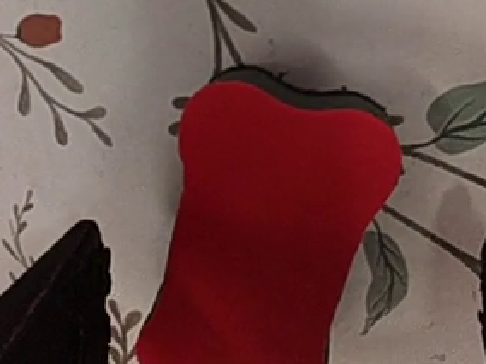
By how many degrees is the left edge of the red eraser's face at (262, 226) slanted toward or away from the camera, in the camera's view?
Away by 8 degrees.
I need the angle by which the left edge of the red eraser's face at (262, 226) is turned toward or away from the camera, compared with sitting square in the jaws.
Away by 5 degrees.
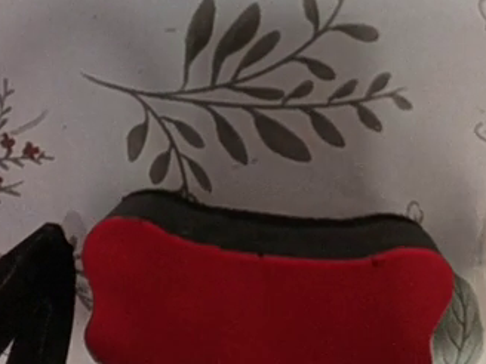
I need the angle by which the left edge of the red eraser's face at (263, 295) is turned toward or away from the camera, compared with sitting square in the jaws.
Away by 1 degree.
